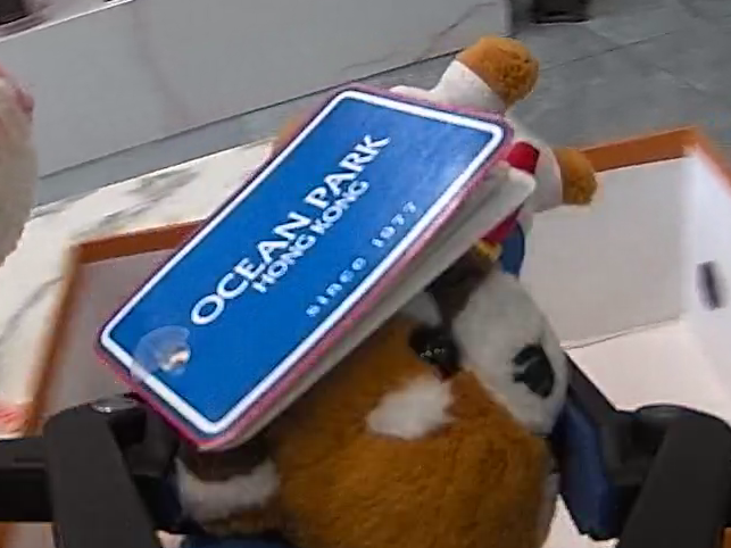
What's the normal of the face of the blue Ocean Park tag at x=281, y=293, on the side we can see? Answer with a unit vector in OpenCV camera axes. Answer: [-0.37, -0.54, -0.75]
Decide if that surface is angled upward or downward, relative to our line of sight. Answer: upward
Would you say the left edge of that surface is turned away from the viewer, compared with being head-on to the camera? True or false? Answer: true
